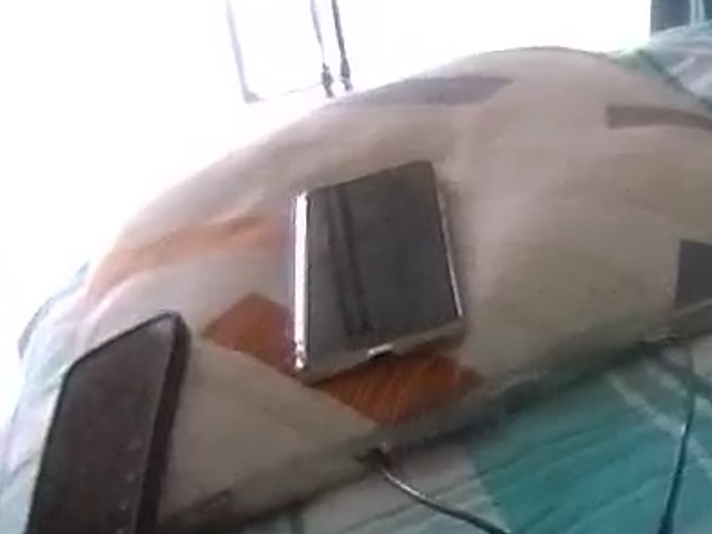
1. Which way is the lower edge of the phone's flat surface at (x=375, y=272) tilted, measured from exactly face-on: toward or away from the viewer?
Toward
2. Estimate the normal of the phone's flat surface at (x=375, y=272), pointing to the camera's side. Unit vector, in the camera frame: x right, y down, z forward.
x=-0.22, y=-0.83, z=-0.52
